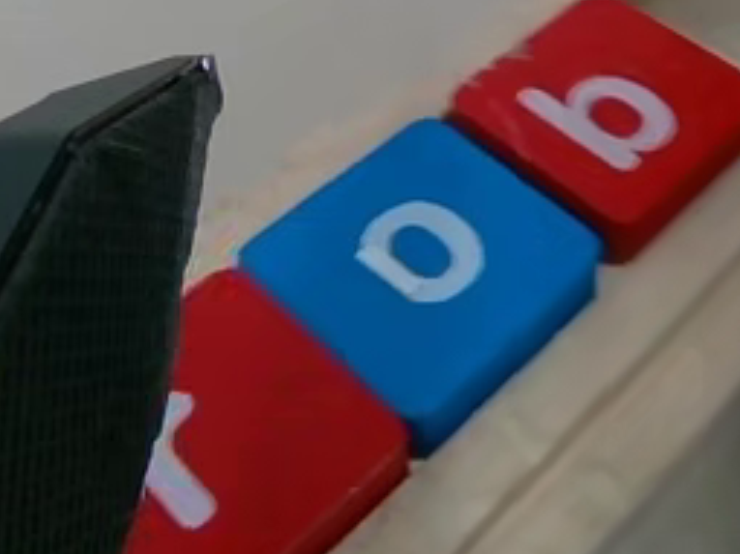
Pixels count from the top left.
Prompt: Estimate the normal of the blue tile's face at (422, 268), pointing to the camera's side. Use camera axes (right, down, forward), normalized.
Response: [-0.10, -0.55, -0.83]

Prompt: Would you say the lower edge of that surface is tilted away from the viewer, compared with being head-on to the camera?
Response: No.

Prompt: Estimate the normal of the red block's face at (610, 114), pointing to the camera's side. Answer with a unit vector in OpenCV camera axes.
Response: [-0.08, -0.57, -0.82]

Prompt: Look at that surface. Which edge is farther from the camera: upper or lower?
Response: Upper.

